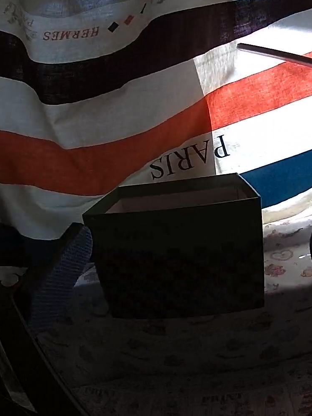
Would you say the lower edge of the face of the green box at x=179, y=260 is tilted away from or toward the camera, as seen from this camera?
Away from the camera
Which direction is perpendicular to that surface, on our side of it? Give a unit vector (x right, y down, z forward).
(-0.14, 0.31, -0.94)
